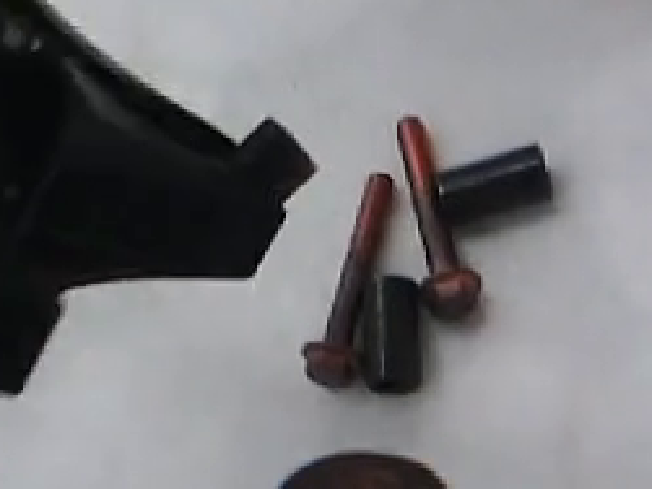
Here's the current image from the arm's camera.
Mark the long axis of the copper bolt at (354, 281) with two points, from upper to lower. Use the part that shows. (385, 175) and (323, 386)
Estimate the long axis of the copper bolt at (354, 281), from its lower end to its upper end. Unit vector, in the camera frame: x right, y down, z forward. x=0.26, y=-0.85, z=0.45
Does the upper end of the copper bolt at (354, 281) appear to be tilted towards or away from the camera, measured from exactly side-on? away from the camera
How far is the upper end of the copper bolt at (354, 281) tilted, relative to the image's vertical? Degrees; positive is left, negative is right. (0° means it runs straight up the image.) -16
